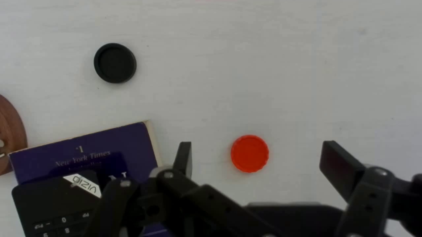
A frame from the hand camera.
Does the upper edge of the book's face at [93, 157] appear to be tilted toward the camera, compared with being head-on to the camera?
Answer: Yep
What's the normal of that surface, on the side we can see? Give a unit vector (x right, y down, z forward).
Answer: (0.00, 0.10, -1.00)
